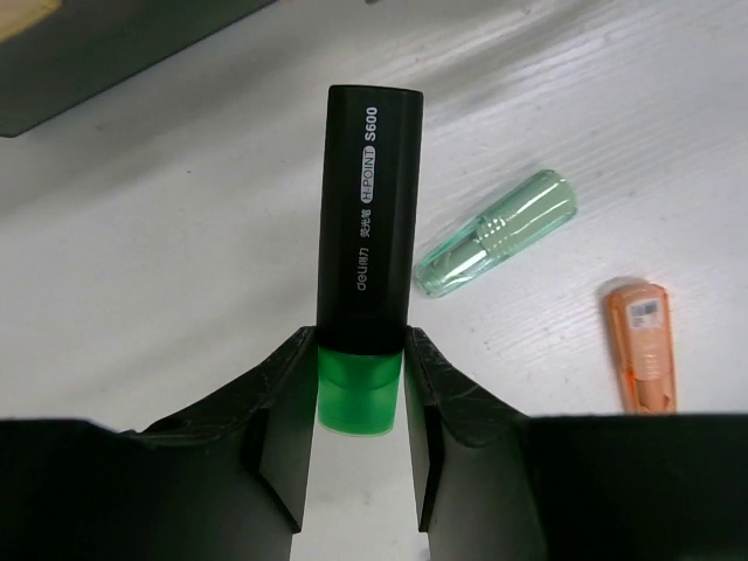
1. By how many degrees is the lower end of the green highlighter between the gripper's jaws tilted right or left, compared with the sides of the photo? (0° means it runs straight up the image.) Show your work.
Ends: lower (358, 435); upper (379, 87)
Result: 3° left
